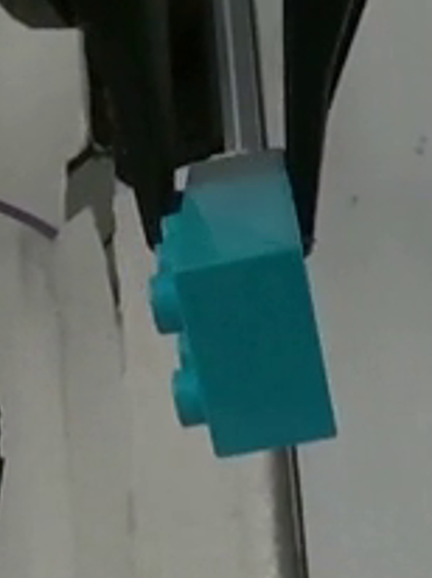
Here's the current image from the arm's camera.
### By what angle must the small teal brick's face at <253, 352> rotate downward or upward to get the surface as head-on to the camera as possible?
turn it 23 degrees upward

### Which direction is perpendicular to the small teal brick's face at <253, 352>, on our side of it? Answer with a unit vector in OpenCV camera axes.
(-0.01, 0.34, -0.94)

